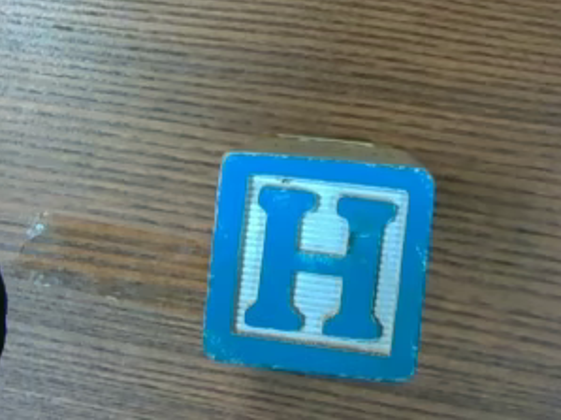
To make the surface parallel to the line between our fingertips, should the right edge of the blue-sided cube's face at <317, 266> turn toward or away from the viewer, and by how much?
Turn it away from the viewer by 5°.
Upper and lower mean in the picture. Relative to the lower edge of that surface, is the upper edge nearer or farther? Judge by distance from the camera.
Nearer.
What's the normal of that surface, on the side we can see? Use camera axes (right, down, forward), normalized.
[-0.13, 0.27, -0.95]
